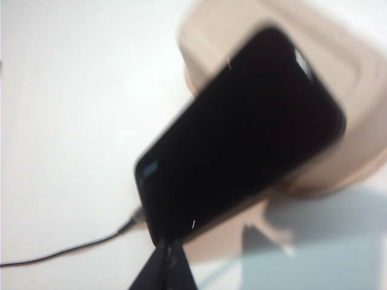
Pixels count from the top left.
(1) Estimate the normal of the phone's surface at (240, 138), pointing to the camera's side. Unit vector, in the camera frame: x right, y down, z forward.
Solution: [-0.67, -0.03, -0.74]
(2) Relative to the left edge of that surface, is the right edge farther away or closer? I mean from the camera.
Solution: Closer.
